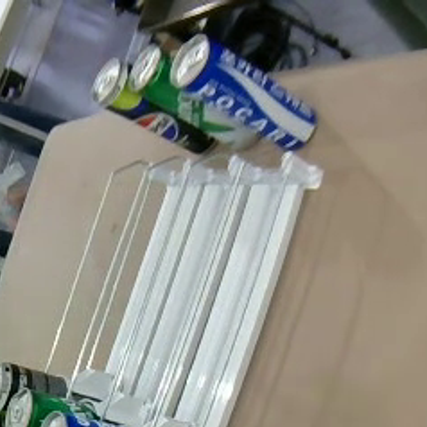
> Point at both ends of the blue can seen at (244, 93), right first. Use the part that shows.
(310, 136) and (176, 54)
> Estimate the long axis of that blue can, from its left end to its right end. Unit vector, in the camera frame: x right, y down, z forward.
(0.76, 0.37, 0.53)
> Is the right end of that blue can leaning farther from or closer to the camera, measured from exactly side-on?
Farther from the camera.
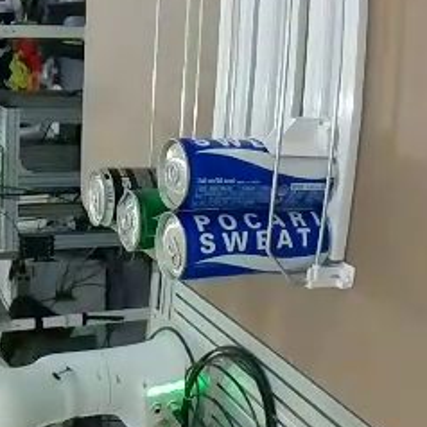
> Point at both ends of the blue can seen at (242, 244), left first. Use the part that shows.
(156, 245) and (329, 243)
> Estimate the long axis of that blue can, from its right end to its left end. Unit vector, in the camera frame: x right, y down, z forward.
(-0.86, -0.01, -0.51)
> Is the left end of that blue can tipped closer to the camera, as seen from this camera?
Yes.
